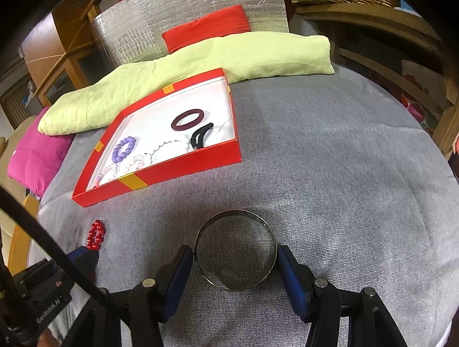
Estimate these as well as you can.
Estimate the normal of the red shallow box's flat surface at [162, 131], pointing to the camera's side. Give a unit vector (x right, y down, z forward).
x=-0.23, y=-0.63, z=-0.74
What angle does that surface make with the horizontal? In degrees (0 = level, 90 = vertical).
2°
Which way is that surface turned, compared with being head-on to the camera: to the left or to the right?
left
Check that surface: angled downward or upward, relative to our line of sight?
up
